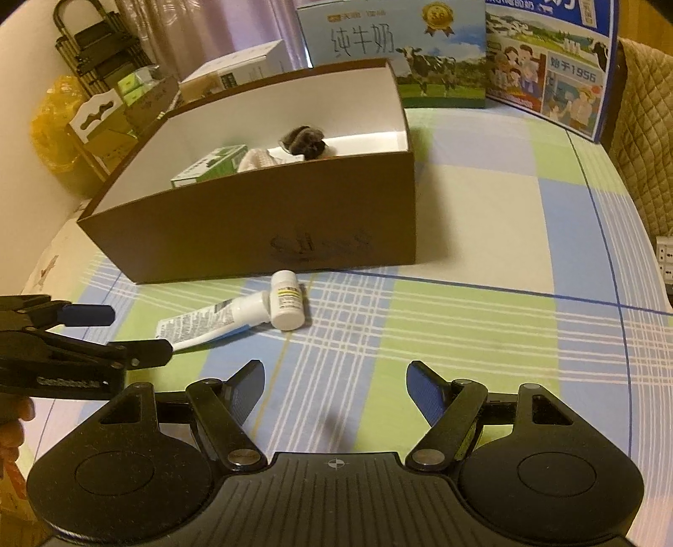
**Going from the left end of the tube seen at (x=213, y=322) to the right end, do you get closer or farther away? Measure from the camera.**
Closer

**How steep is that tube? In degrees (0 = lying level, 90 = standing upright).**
10 deg

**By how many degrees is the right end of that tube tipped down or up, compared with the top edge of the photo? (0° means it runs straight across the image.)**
Up by 18 deg

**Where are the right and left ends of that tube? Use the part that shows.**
(x=271, y=304) and (x=156, y=340)

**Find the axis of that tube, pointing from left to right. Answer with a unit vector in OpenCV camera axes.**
x=0.93, y=-0.30, z=-0.23

